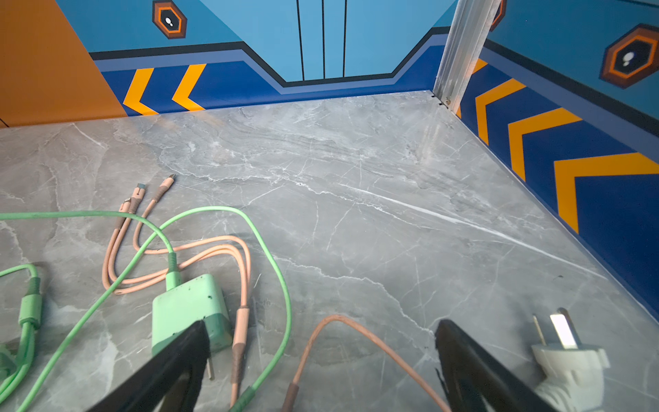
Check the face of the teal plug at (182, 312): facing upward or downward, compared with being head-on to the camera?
Up.
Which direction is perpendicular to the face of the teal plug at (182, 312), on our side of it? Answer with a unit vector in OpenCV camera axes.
x=0.00, y=-0.68, z=-0.74
